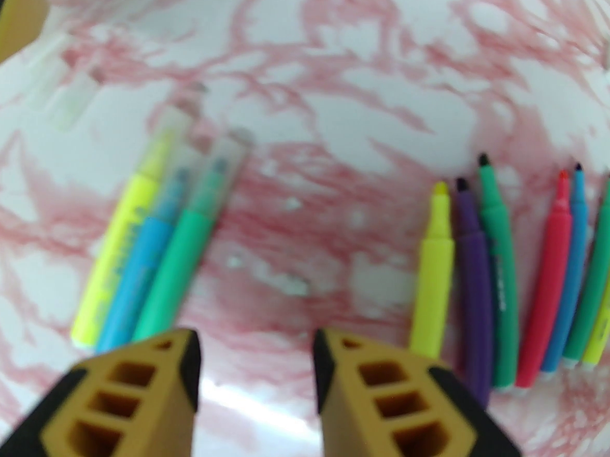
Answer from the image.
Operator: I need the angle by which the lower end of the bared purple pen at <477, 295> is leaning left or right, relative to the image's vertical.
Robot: right by 4 degrees
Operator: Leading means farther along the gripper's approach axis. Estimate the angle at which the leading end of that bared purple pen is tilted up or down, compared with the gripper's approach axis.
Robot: up by 49 degrees
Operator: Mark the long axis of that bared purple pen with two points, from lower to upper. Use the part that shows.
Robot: <475, 410> and <460, 177>
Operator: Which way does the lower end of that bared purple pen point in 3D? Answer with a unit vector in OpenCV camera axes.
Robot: x=0.15, y=0.99, z=-0.08
